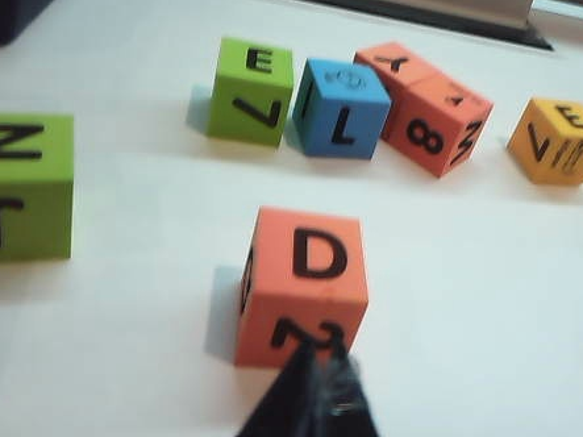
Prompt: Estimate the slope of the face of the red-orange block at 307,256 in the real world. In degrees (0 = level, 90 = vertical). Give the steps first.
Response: Normal (right, down, forward): (0.20, -0.70, -0.68)
Up: (0.20, -0.71, -0.67)
Result: 1 deg

